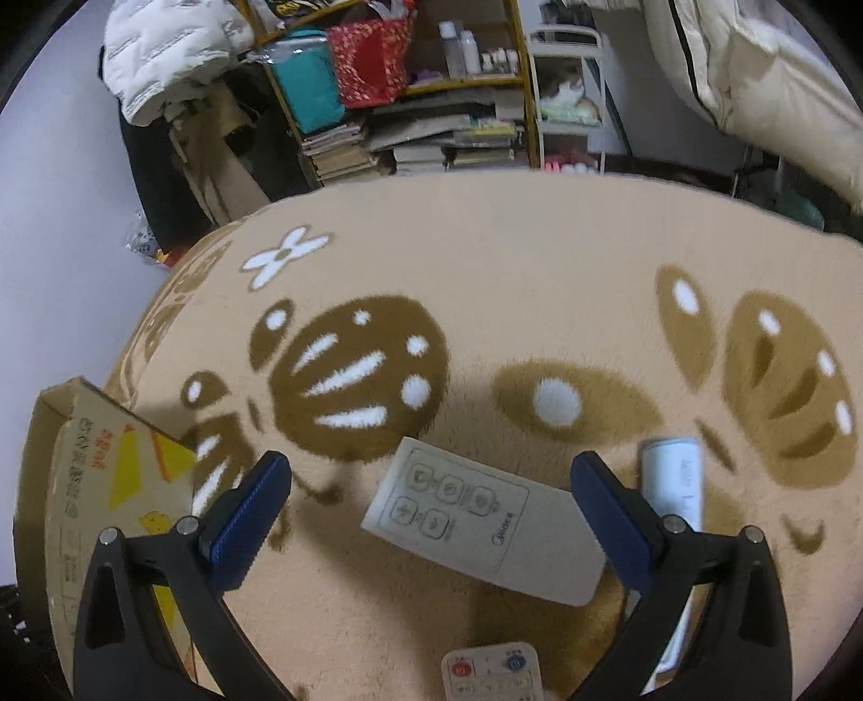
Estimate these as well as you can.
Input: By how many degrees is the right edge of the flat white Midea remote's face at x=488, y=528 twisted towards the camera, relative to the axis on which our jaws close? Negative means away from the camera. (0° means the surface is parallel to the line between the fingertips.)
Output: 10
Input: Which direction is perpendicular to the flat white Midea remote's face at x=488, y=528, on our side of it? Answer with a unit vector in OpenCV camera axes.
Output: x=-0.16, y=-0.52, z=-0.84
